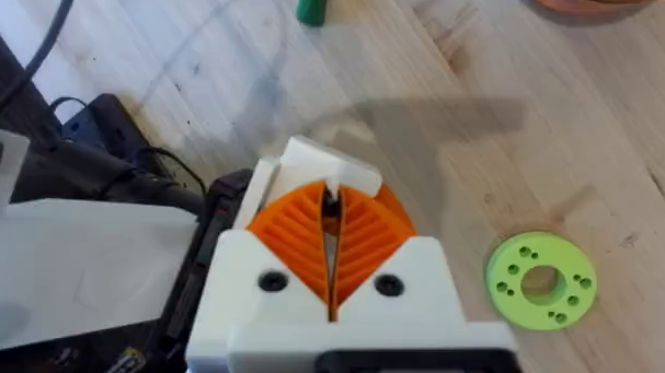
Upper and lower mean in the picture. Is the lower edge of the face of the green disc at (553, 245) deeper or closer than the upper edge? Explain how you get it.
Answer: Normal (right, down, forward): x=-0.10, y=0.11, z=-0.99
Result: deeper
